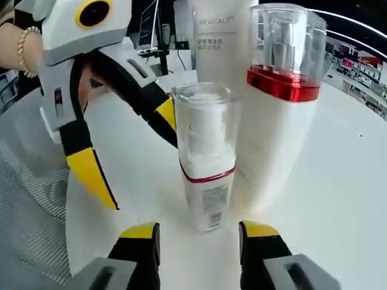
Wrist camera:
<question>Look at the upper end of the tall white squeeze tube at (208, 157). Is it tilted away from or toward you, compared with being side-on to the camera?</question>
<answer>toward me</answer>
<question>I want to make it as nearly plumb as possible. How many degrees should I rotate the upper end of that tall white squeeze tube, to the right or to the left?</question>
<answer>turn it to the right by 1 degree</answer>
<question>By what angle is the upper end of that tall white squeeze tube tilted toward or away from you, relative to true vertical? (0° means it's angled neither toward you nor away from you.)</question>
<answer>away from me by 3 degrees</answer>
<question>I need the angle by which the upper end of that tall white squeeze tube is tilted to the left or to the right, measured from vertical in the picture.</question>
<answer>to the left by 2 degrees</answer>
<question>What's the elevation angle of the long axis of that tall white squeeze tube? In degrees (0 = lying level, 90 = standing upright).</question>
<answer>87 degrees</answer>
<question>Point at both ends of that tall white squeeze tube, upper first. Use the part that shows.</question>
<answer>(204, 82) and (210, 231)</answer>
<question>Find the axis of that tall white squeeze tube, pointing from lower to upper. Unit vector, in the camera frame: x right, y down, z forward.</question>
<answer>x=-0.09, y=-0.82, z=-0.57</answer>
